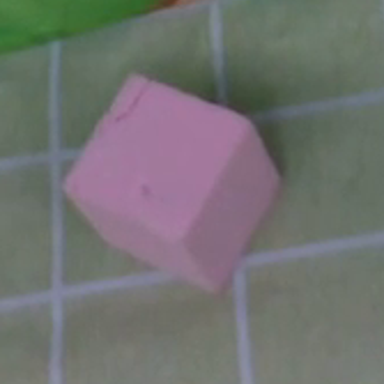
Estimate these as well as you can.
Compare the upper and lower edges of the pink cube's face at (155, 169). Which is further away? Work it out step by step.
Normal (right, down, forward): x=-0.28, y=-0.40, z=-0.87
Result: Upper
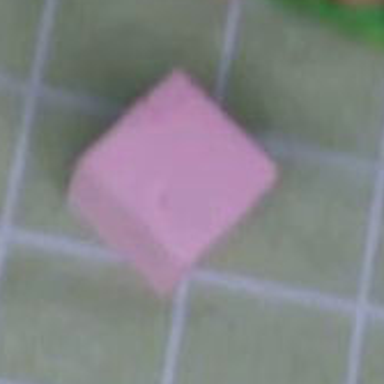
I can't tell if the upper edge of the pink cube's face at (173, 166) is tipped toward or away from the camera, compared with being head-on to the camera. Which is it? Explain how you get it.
Normal (right, down, forward): x=0.17, y=-0.30, z=-0.94
Result: Away
